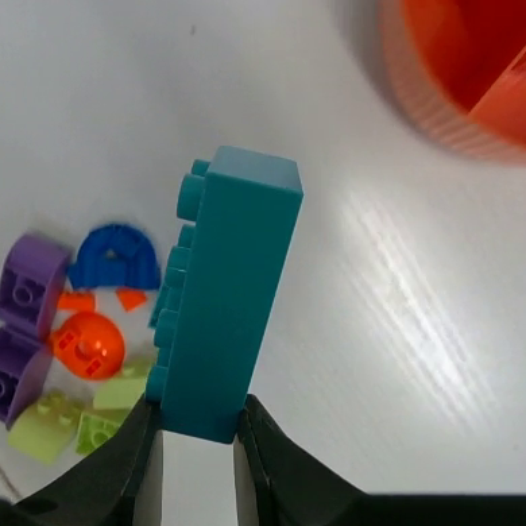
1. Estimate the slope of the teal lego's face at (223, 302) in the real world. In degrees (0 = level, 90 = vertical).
13°
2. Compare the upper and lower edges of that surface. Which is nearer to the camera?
Upper
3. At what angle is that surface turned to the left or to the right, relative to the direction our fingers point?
Left by 8°
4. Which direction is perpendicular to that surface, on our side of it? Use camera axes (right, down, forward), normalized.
(-0.03, 0.32, -0.95)
